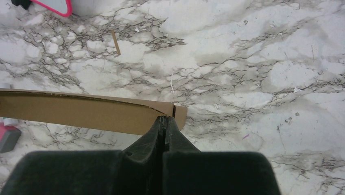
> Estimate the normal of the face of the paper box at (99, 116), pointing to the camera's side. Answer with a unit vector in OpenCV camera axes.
[-0.18, 0.14, -0.97]
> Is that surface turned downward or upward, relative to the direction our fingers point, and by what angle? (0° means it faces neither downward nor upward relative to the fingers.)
Up by 42°
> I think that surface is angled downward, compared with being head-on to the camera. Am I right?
Yes
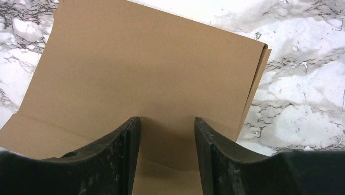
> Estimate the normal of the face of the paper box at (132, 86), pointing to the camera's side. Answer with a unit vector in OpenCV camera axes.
[-0.05, -0.05, -1.00]
